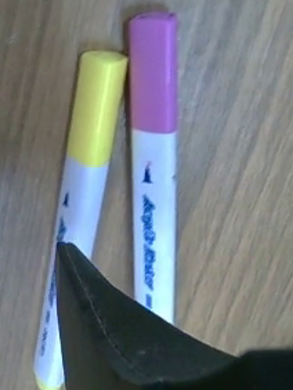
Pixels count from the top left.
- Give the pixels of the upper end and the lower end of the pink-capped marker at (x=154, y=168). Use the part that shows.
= (x=154, y=11) and (x=152, y=321)
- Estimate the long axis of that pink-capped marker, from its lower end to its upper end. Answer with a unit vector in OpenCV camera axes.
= (0.00, -0.88, -0.47)
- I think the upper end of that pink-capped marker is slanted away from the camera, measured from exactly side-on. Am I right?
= No
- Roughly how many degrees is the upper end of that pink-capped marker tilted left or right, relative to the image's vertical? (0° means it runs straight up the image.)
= 0°
